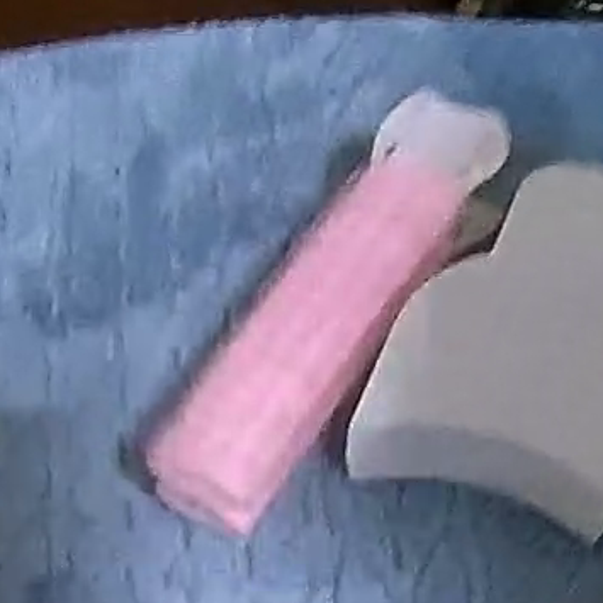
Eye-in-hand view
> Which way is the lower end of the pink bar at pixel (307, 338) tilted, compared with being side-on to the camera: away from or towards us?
towards
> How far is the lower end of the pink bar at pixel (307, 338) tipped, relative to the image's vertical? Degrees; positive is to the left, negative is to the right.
34
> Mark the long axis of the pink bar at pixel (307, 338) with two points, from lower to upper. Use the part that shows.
(190, 518) and (431, 163)
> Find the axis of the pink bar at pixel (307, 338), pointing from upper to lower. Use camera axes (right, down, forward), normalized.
[-0.49, 0.72, -0.49]
